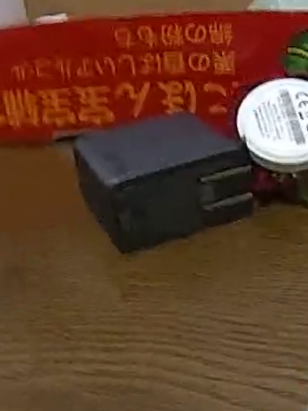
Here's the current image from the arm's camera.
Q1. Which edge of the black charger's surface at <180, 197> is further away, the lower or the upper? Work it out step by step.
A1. Normal (right, down, forward): (0.36, 0.37, -0.86)
Result: the lower edge

